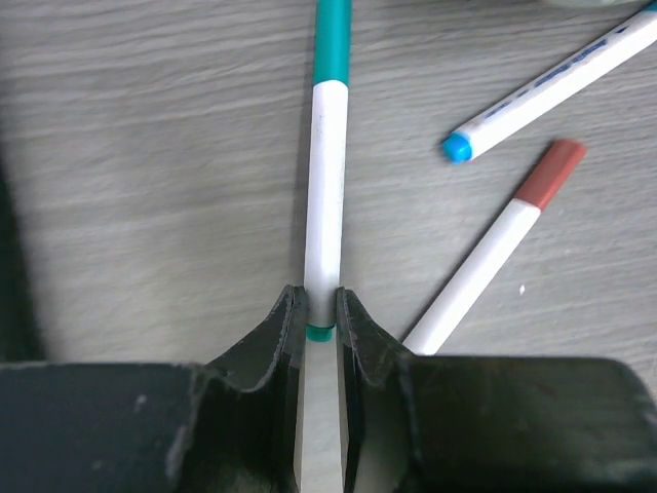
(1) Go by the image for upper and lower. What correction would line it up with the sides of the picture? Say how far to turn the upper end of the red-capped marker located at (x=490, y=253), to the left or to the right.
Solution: turn it 37 deg left
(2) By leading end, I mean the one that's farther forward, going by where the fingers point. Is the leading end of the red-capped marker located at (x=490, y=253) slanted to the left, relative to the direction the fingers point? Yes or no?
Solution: no
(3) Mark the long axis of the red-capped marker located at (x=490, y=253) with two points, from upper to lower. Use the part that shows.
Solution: (x=575, y=140) and (x=414, y=353)
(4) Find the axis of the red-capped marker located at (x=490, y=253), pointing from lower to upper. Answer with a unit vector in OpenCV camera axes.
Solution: (0.58, -0.81, -0.09)
